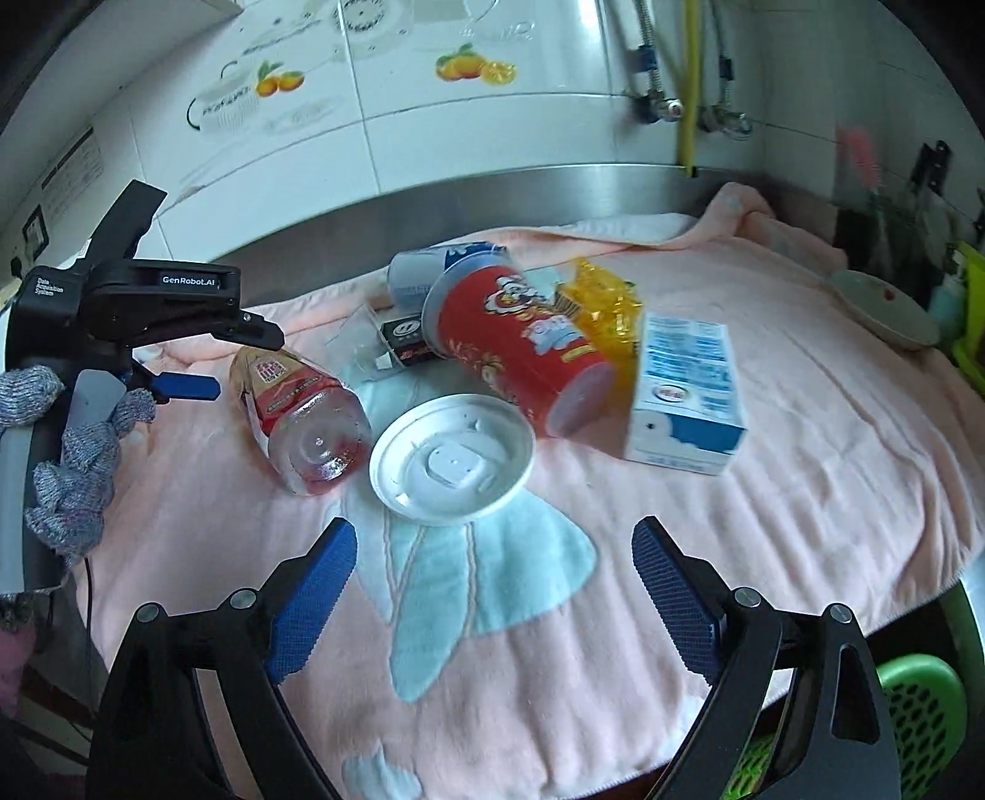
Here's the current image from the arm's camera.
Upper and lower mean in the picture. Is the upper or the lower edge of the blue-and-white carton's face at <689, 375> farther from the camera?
the upper edge
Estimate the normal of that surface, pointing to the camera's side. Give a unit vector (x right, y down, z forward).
[-0.11, -0.74, -0.66]
